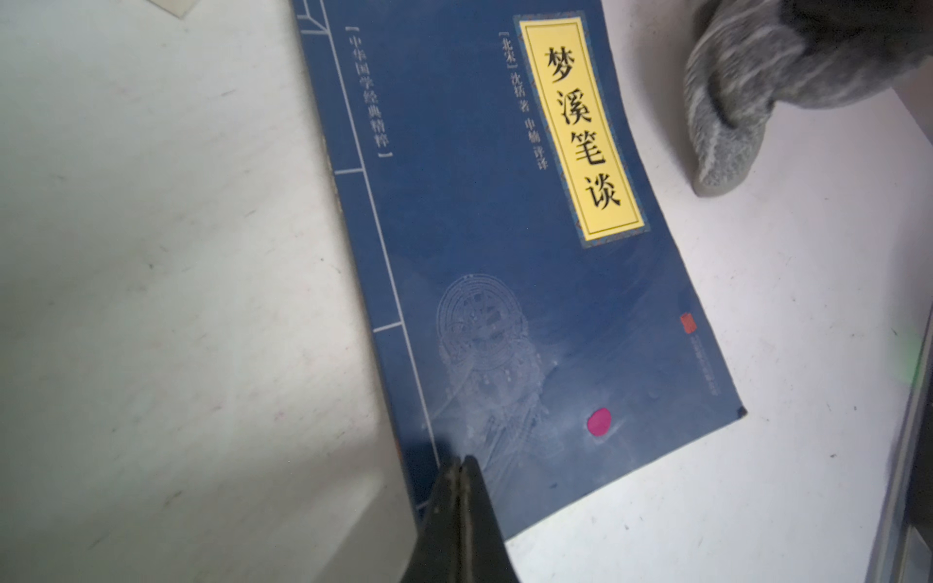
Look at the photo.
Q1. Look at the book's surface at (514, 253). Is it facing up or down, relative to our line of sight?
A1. Up.

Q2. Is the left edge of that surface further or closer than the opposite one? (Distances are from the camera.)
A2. Closer.

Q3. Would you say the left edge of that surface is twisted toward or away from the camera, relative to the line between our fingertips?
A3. Toward.

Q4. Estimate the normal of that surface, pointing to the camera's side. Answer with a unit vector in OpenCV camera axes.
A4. x=0.34, y=-0.17, z=-0.93

